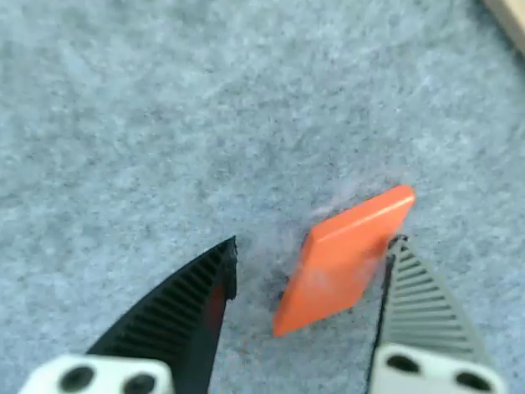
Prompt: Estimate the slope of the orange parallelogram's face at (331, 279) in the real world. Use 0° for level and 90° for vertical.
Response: 4°

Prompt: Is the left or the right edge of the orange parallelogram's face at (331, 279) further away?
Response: the right edge

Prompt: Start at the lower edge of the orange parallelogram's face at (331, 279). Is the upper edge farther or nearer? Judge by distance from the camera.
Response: nearer

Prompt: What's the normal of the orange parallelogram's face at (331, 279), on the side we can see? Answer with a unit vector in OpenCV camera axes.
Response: x=0.09, y=0.59, z=-0.81

